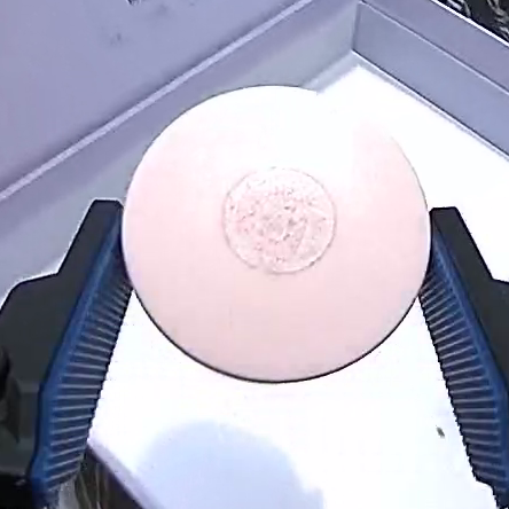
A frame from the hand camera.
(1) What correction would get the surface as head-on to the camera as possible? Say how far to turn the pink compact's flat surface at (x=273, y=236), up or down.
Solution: turn it down by 14°
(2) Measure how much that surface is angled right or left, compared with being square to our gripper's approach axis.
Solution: right by 2°
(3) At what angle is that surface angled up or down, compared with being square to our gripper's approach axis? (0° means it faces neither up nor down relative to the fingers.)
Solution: up by 45°
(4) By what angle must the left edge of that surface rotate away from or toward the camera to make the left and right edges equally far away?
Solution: turn it away from the camera by 3°
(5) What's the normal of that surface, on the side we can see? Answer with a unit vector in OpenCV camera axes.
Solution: (0.02, -0.21, -0.98)
